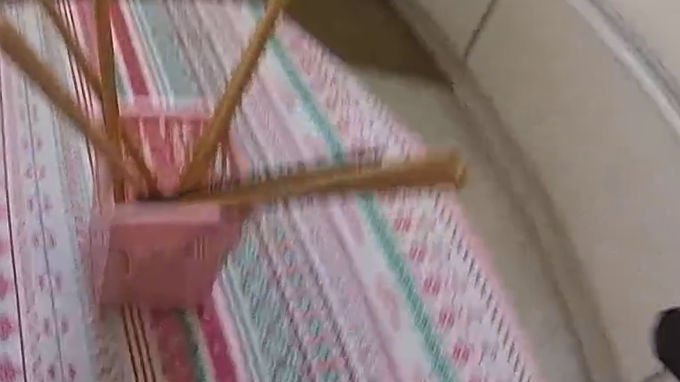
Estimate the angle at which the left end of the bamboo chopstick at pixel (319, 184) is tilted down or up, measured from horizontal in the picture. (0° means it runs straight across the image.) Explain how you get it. Ends: left (172, 201); right (465, 168)
Result: down by 6 degrees
